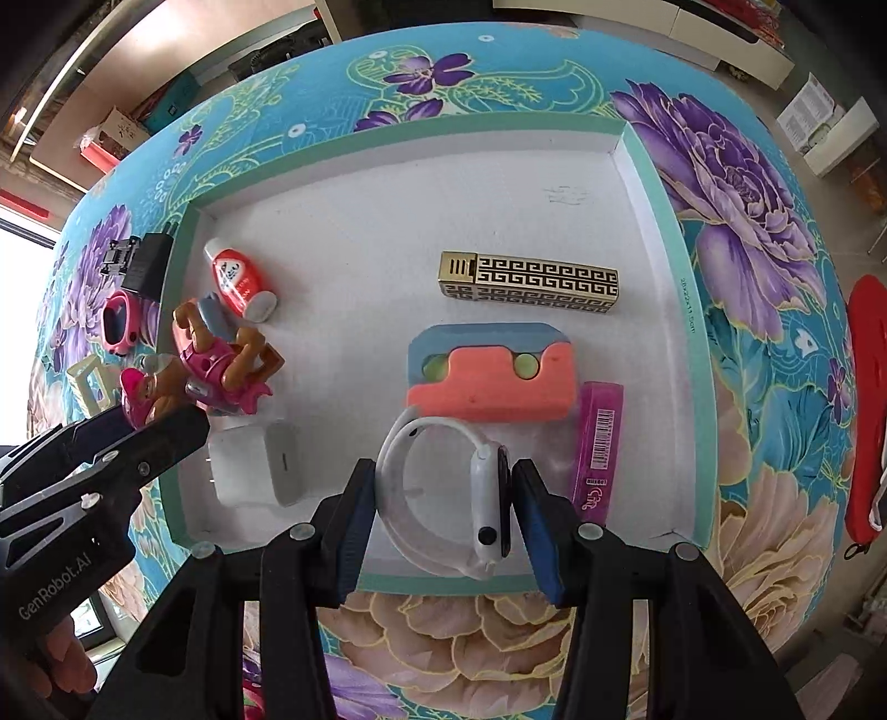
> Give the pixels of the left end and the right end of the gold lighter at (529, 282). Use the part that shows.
(438, 273) and (618, 296)
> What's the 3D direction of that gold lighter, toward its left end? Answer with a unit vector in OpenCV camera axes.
(-0.98, -0.11, 0.14)
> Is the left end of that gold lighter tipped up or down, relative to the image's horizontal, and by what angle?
up by 7 degrees
